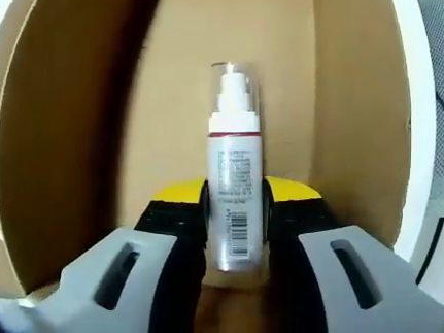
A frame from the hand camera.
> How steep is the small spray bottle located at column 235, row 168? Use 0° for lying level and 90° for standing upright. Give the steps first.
Ends: upper column 235, row 63; lower column 235, row 271
Axis, lower to upper (right, down, forward): [0.02, -1.00, 0.05]
Up: [-0.04, 0.11, -0.99]
Result: 9 degrees
